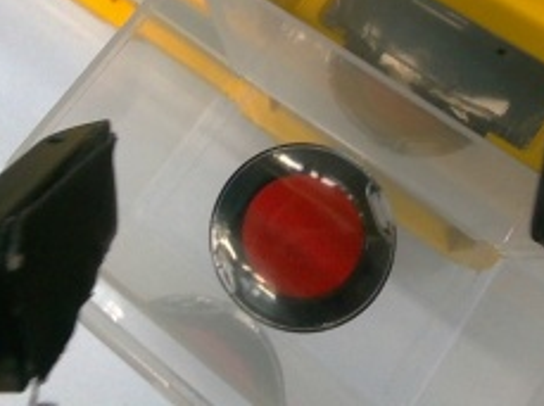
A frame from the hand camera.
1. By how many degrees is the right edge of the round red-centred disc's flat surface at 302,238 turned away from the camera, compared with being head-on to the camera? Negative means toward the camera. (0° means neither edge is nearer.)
-2
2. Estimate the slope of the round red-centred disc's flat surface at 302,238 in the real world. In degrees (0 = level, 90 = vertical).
4°
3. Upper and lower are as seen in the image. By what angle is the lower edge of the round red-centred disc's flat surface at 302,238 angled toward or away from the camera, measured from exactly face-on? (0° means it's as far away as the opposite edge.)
2° toward the camera
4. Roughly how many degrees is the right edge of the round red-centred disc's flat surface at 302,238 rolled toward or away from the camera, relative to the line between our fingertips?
6° toward the camera
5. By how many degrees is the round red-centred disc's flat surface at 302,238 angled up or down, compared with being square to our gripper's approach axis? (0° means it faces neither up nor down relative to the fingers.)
33° up
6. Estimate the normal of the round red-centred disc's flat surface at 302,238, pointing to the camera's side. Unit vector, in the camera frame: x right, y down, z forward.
(-0.10, -0.10, -0.99)
